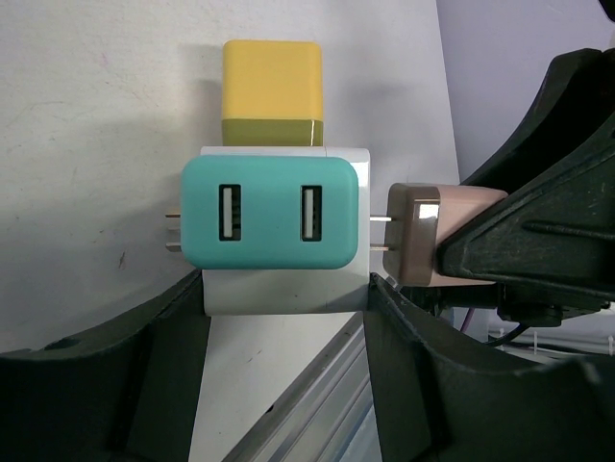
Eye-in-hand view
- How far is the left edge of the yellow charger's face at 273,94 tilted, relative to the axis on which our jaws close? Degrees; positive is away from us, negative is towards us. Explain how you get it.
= Normal (right, down, forward): x=0.07, y=0.03, z=-1.00
Line between the fingertips: x=1.00, y=0.01, z=0.00
Result: -4
